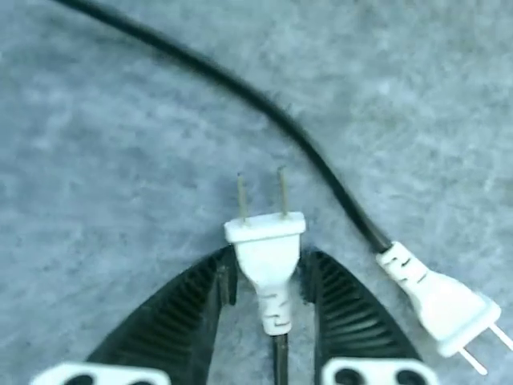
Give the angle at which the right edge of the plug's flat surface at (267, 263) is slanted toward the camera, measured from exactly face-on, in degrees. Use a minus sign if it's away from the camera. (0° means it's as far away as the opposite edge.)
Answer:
-3
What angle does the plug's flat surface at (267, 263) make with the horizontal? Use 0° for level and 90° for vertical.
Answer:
2 degrees.
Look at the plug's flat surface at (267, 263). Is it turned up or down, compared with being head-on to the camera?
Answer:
Down.
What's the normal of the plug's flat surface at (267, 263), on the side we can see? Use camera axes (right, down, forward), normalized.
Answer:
x=0.03, y=0.21, z=-0.98
